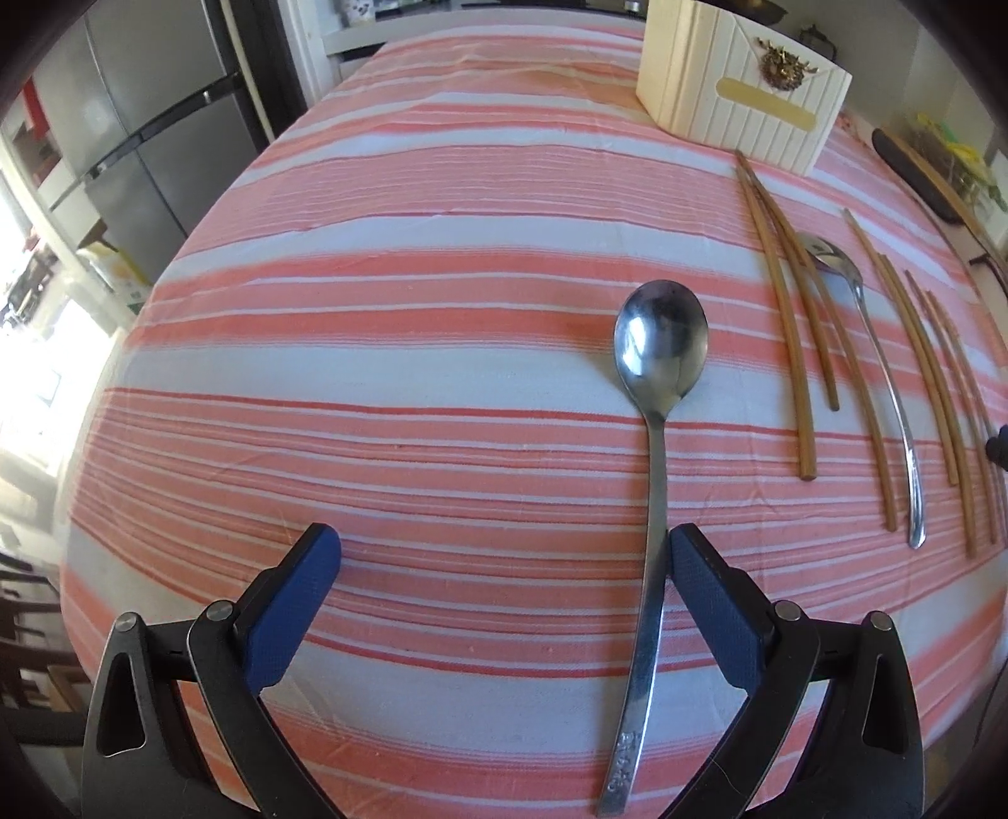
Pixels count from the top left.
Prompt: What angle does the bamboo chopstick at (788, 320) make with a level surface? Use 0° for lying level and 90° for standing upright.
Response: 0 degrees.

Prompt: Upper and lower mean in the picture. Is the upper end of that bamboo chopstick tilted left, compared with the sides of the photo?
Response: Yes.

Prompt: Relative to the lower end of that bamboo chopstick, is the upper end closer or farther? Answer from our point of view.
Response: Farther.

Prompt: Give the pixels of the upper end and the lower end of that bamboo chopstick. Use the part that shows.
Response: (737, 167) and (807, 480)

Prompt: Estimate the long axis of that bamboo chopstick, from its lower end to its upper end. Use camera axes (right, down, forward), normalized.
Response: [0.26, -0.87, 0.42]

